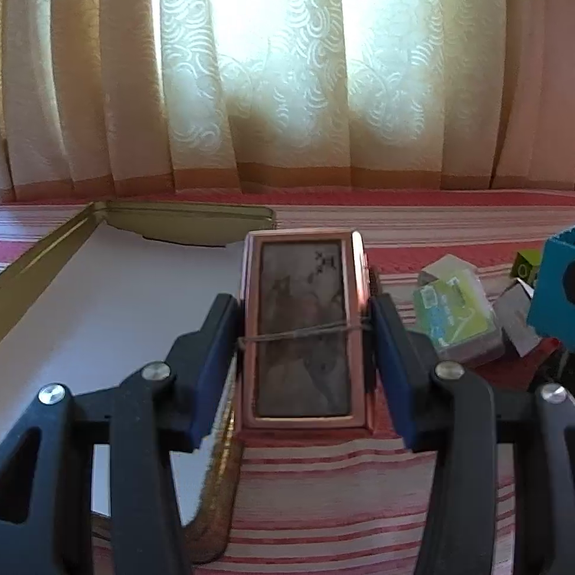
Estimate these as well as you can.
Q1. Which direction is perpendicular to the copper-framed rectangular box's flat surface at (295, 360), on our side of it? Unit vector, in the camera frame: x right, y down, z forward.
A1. (-0.08, -0.41, -0.91)

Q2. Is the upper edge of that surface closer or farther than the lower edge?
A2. Farther

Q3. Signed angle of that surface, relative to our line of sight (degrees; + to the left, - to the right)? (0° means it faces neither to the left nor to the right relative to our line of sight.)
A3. 4

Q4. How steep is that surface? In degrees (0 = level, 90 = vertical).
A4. 30°

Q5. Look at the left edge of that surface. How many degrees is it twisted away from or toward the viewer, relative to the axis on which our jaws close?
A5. Away from the viewer by 4°

